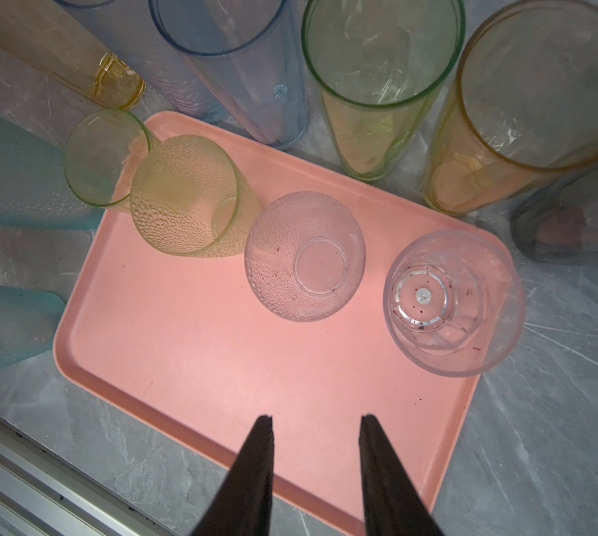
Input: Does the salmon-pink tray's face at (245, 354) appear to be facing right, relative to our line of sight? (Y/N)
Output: N
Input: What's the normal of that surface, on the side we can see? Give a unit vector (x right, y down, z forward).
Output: x=-0.19, y=-0.07, z=-0.98
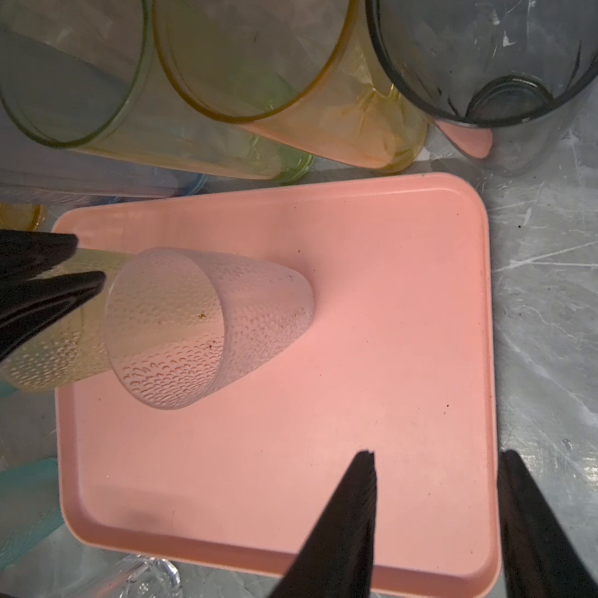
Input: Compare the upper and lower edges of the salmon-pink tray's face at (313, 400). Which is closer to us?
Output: Upper
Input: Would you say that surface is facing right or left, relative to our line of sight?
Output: Left
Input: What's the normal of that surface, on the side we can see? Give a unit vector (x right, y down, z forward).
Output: x=-0.56, y=0.10, z=-0.83
